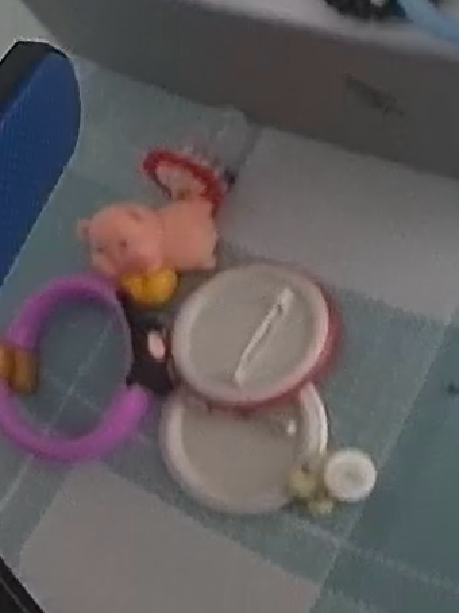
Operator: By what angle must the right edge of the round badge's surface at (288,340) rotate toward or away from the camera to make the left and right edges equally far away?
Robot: Turn it 25° away from the camera.
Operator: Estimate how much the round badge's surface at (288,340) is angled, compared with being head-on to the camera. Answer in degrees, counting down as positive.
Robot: -26
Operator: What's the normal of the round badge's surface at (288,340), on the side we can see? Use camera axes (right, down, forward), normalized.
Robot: [-0.43, -0.44, -0.78]
